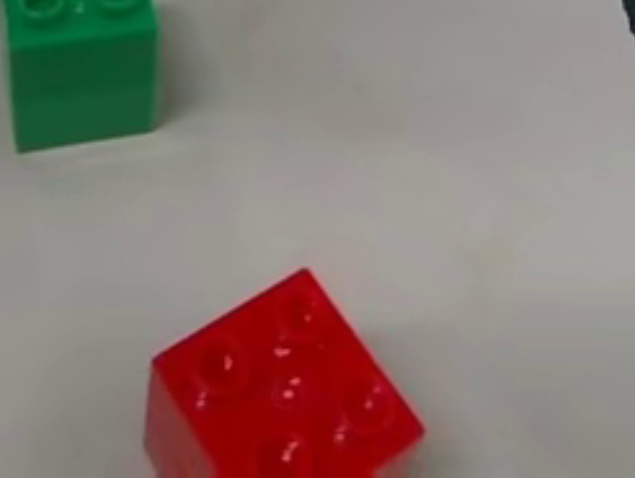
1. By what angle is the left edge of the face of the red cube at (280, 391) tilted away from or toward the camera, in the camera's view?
toward the camera by 5°
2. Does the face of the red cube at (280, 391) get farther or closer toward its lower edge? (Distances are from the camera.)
closer
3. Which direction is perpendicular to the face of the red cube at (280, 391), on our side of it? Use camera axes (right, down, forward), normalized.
(0.11, -0.50, -0.86)
